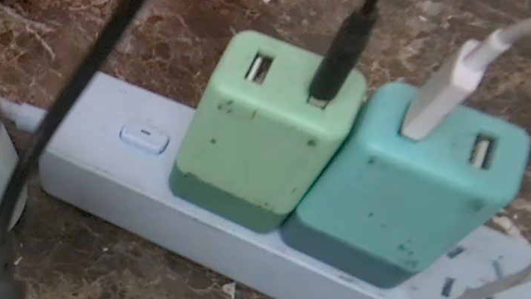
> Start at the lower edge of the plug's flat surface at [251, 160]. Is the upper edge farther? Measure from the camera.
no
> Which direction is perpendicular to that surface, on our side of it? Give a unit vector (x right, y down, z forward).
[-0.26, 0.63, -0.73]
